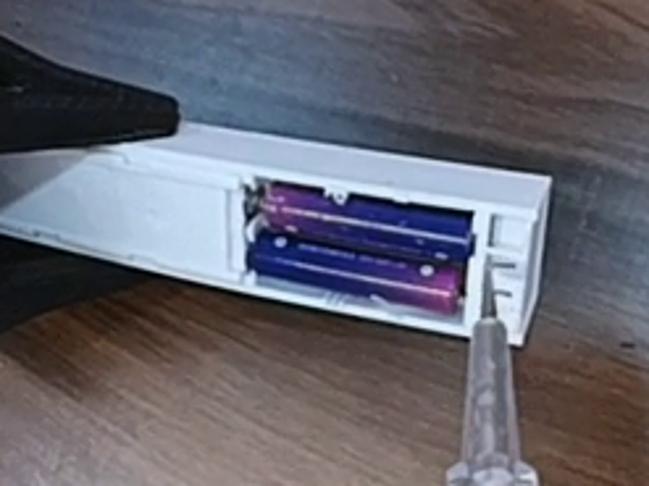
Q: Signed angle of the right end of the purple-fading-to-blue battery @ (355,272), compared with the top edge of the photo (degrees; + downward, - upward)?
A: 12
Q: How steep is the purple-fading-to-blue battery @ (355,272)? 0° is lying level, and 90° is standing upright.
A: 5 degrees
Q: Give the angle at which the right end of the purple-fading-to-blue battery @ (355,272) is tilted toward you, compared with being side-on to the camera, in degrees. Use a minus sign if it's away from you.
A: 16
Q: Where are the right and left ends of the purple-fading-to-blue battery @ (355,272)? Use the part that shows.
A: (463,294) and (248,249)
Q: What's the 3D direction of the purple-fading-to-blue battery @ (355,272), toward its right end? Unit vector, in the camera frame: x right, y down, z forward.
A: (0.93, 0.19, -0.30)
